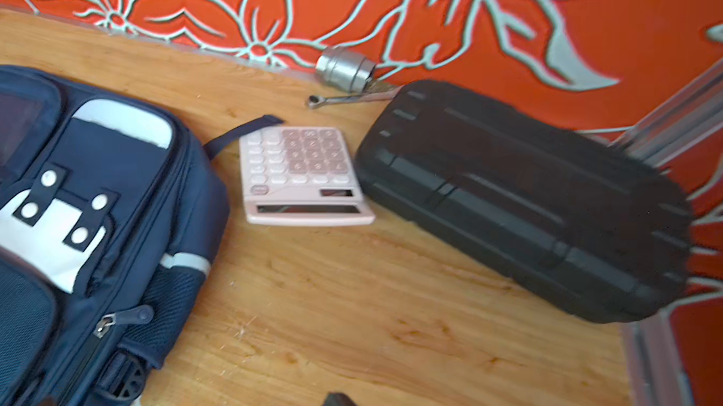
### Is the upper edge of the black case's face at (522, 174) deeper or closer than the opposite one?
Deeper

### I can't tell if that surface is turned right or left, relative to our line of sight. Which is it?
Right

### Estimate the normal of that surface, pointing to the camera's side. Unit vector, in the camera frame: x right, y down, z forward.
[0.31, -0.52, -0.80]

